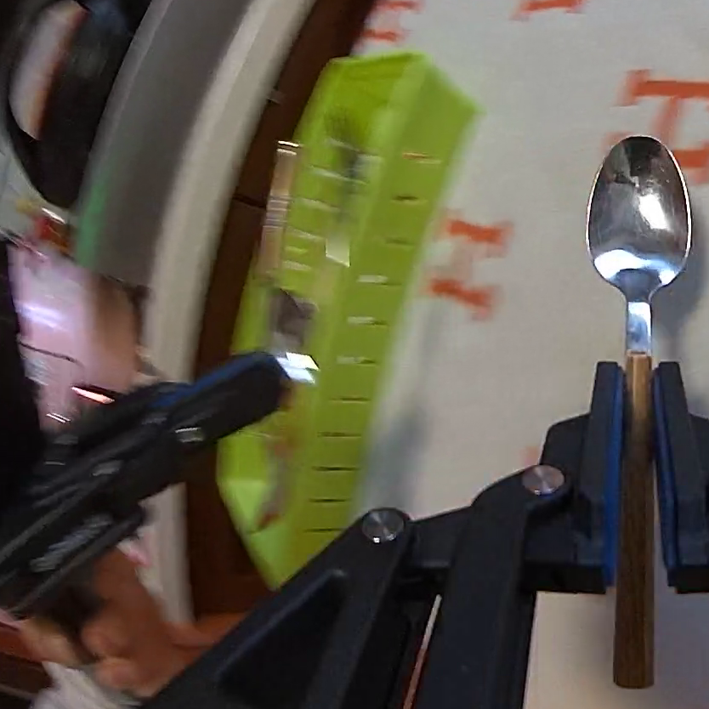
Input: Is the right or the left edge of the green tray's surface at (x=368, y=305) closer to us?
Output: the left edge
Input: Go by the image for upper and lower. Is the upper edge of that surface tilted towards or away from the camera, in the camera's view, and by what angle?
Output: 22 degrees towards the camera
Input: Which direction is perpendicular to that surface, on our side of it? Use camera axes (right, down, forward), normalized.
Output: [0.51, 0.38, -0.77]
